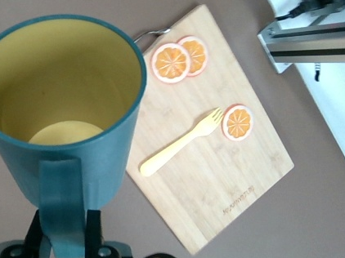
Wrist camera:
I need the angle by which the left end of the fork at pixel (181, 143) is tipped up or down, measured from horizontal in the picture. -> 36° down.
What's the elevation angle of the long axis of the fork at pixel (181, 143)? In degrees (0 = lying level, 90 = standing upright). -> 1°.
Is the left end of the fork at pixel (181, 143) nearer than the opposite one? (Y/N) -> Y
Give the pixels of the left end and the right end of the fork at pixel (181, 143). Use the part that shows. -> (140, 172) and (223, 113)
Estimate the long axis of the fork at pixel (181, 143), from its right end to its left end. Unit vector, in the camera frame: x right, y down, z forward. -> (-0.78, 0.57, -0.28)
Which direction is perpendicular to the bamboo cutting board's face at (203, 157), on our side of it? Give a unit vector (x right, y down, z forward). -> (0.48, 0.21, -0.85)
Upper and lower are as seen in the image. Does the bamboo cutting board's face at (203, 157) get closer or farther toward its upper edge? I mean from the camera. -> Closer.
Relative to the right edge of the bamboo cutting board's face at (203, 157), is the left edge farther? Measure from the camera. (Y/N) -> N
